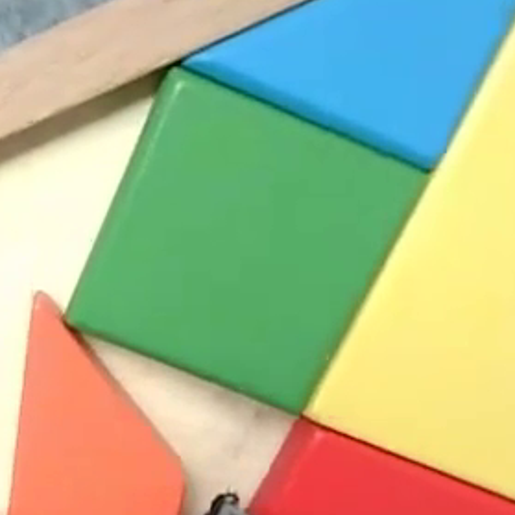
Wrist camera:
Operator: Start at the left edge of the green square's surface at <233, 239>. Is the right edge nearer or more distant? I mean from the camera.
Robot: more distant
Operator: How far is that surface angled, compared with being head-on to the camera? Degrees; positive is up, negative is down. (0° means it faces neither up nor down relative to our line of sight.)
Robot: -6
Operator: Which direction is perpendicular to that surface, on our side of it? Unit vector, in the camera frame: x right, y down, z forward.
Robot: [0.18, 0.12, -0.98]
